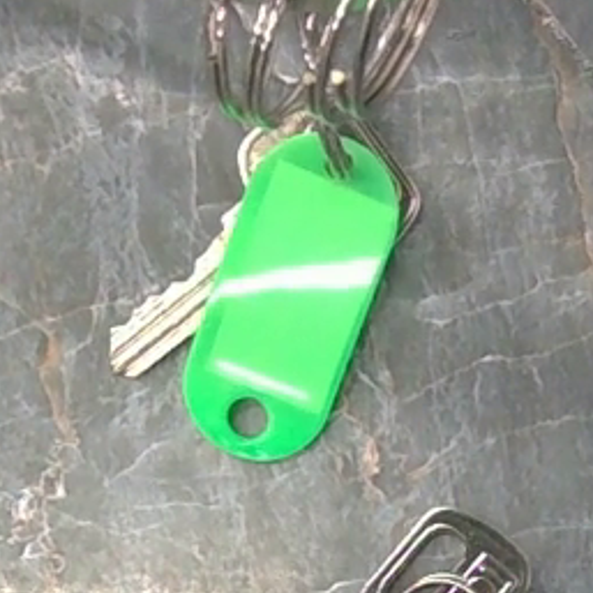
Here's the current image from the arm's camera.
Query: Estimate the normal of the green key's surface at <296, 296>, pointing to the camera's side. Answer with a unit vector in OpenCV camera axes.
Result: [-0.17, -0.07, -0.98]
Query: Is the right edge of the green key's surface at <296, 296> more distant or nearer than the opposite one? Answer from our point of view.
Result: Nearer.
